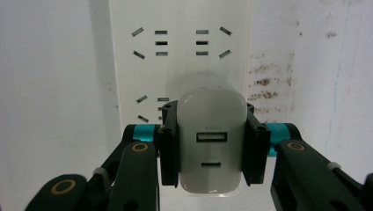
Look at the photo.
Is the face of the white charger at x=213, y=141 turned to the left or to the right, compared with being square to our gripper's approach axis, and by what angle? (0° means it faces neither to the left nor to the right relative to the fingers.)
0 degrees
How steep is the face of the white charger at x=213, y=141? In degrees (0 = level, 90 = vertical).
1 degree
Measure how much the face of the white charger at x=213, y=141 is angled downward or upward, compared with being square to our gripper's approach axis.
4 degrees upward
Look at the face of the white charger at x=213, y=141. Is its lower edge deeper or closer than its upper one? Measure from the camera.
deeper
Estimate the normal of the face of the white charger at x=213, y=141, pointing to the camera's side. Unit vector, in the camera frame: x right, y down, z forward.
[0.01, 0.25, -0.97]
